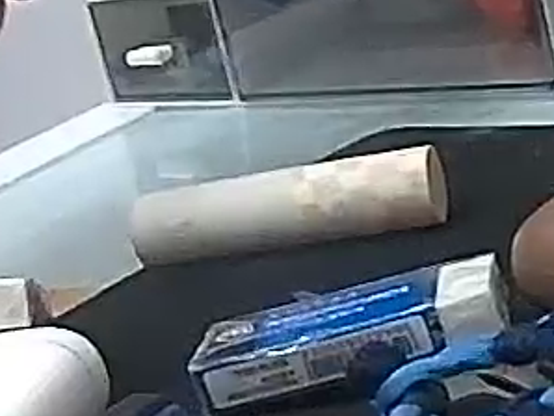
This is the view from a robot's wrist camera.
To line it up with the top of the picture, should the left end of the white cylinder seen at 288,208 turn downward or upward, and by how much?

Turn it up by 9°

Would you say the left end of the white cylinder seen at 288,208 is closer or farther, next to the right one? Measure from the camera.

Farther

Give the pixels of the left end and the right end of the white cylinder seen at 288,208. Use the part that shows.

131,232 and 445,184

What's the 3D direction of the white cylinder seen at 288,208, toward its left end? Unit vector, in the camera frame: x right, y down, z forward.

x=-0.92, y=0.15, z=0.35

